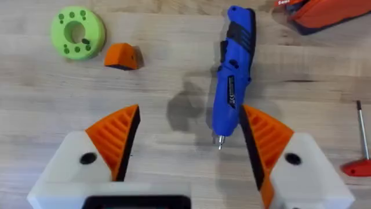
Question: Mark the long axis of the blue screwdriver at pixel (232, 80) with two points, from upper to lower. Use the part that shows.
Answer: (245, 6) and (220, 149)

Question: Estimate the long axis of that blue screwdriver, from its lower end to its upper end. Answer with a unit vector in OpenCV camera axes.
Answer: x=0.16, y=-0.98, z=-0.06

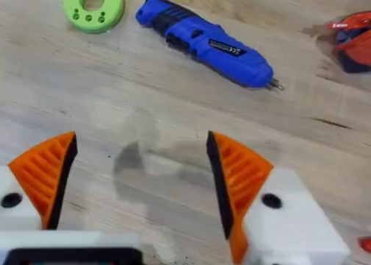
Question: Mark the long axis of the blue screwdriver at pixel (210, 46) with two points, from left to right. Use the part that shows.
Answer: (141, 3) and (281, 90)

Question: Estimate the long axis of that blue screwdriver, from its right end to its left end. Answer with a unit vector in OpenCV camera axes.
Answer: x=-0.82, y=-0.56, z=-0.05

